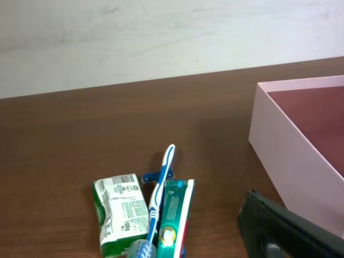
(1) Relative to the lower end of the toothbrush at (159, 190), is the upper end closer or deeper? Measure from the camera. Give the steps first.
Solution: Ends: upper (170, 143); lower (146, 241)
Axis, lower to upper (right, down, forward): [0.13, -0.53, 0.84]
Result: Deeper
